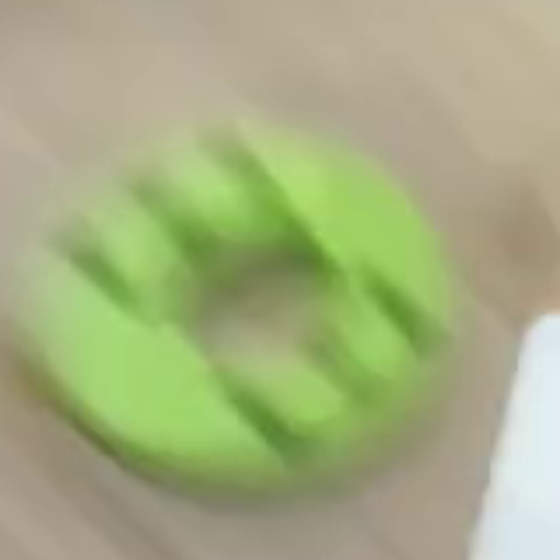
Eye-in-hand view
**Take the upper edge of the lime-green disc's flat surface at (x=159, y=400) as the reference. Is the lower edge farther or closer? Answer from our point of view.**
Closer

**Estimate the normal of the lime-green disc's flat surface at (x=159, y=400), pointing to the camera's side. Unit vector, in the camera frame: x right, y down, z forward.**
x=0.07, y=-0.37, z=-0.93

